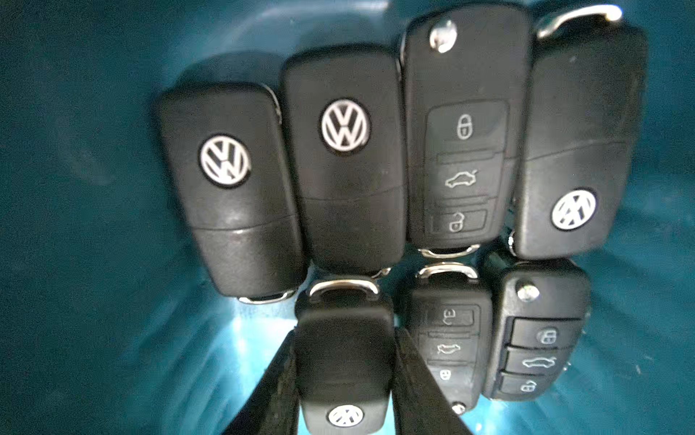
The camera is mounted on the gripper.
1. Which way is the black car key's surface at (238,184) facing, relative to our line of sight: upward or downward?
down
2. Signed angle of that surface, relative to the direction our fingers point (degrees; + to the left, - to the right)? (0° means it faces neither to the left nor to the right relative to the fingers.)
-6
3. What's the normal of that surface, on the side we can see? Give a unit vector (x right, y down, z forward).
(0.10, 0.37, -0.92)
